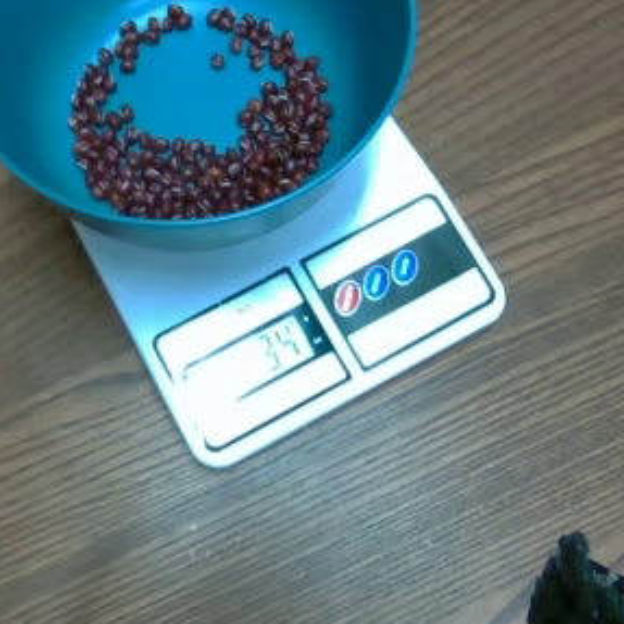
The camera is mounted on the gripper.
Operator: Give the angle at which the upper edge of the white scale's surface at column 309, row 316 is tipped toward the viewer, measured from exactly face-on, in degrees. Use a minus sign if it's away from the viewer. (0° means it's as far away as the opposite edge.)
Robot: -13
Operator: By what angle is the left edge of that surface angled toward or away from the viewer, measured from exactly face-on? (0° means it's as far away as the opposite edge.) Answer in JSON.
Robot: {"direction": "toward", "degrees": 7}
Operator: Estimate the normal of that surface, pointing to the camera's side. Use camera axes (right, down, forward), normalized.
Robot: x=0.12, y=-0.23, z=-0.97
